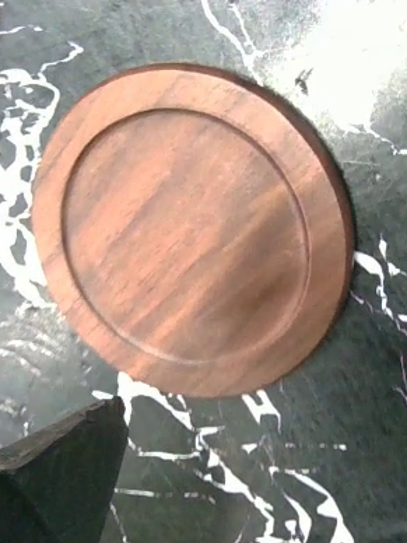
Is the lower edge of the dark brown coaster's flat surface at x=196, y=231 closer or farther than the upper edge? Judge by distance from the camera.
farther
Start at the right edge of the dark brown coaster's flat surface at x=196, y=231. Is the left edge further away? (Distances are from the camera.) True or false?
true
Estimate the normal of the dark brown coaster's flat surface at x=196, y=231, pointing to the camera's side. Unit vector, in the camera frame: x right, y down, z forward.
(-0.35, 0.28, -0.89)
